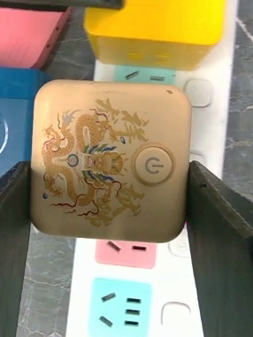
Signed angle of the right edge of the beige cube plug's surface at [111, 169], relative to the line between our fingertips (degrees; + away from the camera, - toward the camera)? -3
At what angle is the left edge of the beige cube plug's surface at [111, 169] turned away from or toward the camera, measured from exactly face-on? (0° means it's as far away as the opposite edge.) 3° away
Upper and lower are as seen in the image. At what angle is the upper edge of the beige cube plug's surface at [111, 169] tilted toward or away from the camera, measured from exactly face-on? 5° toward
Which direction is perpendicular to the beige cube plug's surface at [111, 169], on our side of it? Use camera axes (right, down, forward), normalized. [-0.02, 0.08, -1.00]
